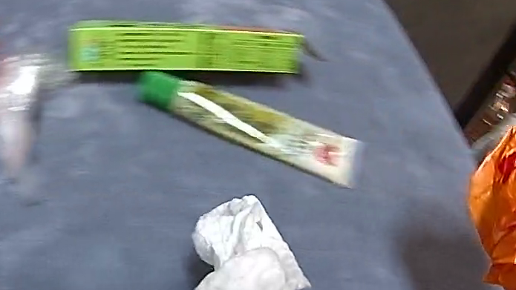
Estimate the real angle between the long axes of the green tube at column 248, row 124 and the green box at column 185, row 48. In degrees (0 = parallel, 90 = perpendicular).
23°
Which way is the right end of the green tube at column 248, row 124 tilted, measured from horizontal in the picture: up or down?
down
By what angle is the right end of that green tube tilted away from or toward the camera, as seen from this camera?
away by 3°
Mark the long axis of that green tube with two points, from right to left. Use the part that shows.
column 356, row 169 and column 139, row 80
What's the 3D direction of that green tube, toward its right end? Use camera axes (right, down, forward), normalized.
x=0.92, y=0.38, z=0.08
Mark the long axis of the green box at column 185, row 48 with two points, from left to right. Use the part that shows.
column 68, row 46 and column 302, row 55
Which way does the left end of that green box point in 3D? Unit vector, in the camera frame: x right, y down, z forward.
x=-0.97, y=-0.02, z=-0.25
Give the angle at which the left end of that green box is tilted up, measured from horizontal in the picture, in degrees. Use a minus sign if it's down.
2
